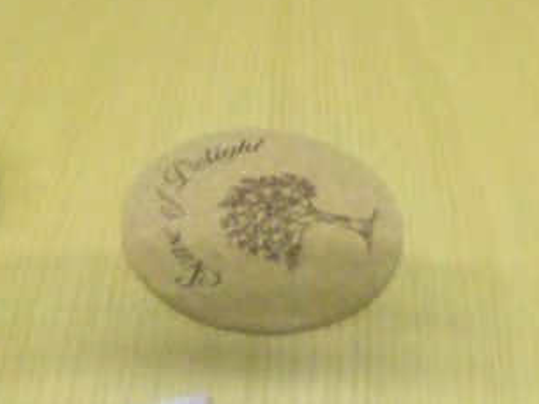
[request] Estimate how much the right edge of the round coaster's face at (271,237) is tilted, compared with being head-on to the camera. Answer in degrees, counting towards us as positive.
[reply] -7
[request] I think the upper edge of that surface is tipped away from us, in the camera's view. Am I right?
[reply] Yes
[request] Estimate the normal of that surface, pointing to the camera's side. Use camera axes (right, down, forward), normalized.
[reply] x=0.09, y=-0.65, z=-0.76
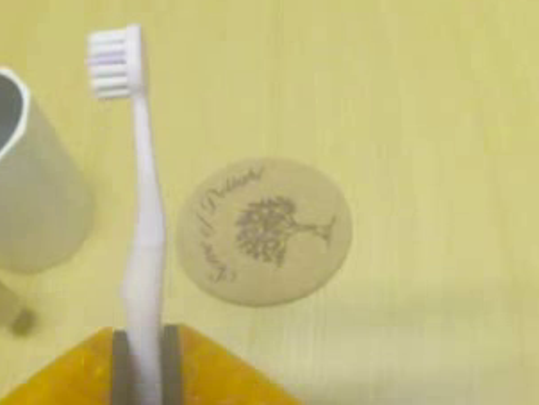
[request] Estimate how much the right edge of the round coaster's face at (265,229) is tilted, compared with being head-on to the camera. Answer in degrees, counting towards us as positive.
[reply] 2
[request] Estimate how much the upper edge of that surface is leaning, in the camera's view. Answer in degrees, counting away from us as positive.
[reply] 26
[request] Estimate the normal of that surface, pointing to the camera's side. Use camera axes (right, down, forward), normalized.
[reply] x=-0.02, y=-0.49, z=-0.87
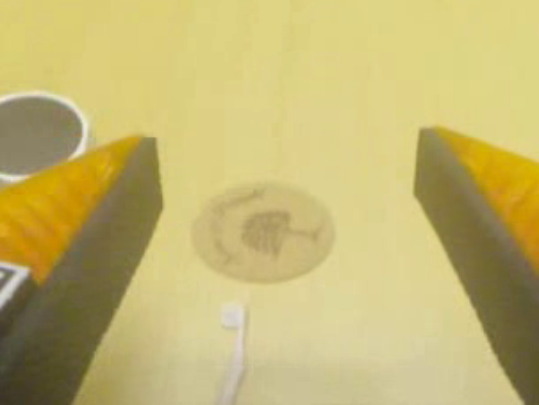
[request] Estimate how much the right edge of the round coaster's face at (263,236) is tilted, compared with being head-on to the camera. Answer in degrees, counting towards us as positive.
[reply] -1
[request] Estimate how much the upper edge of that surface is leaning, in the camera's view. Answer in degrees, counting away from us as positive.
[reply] 27
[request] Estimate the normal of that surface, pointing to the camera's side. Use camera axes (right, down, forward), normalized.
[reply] x=0.02, y=-0.51, z=-0.86
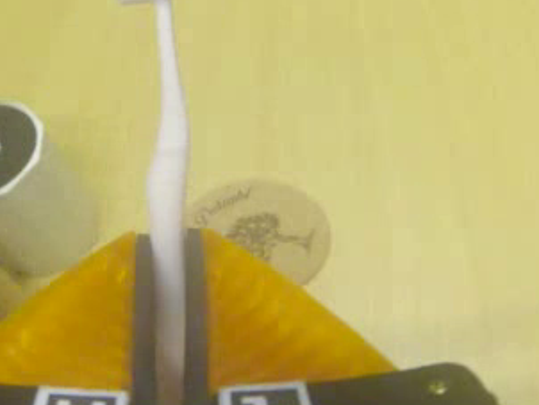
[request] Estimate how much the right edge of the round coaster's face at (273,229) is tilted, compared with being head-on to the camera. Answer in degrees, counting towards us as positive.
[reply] 2
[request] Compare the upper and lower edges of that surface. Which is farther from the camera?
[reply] The upper edge
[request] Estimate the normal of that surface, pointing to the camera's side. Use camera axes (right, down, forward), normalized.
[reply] x=-0.05, y=-0.49, z=-0.87
